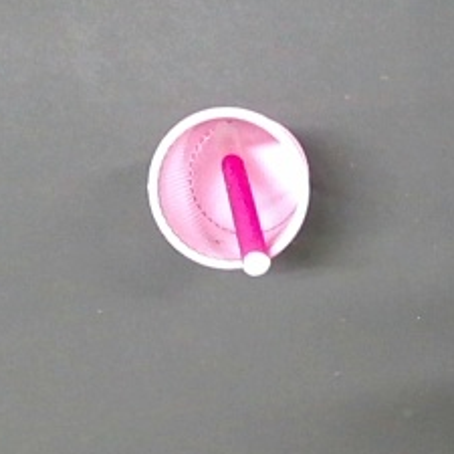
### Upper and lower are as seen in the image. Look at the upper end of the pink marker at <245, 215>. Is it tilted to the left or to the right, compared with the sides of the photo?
left

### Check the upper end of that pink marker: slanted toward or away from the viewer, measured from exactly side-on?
away

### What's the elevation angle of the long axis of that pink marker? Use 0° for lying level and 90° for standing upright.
51°

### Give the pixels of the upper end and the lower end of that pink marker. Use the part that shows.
<229, 154> and <260, 275>

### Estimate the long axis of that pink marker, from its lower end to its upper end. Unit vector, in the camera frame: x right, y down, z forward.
(-0.15, -0.68, 0.72)

